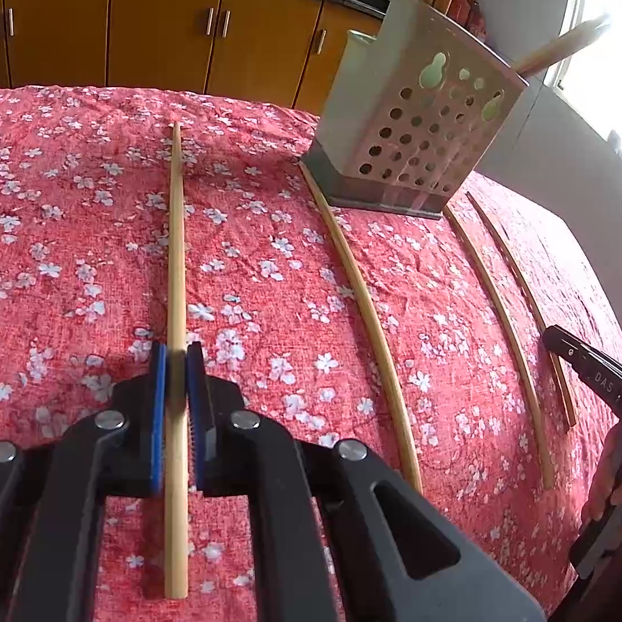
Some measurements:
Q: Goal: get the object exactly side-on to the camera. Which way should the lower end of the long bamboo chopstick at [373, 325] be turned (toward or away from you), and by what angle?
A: turn it away from me by 28°
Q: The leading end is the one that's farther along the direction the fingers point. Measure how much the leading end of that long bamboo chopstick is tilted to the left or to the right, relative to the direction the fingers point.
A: left by 3°
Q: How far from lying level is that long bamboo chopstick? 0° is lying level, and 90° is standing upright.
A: 0°
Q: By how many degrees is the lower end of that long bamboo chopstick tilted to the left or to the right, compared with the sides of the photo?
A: right by 19°
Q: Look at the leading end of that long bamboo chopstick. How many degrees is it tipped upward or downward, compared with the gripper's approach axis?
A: up by 36°
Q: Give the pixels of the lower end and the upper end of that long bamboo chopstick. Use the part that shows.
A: [415, 494] and [301, 163]
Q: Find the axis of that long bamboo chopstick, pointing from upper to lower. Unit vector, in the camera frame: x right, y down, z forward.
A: x=0.26, y=0.85, z=-0.46
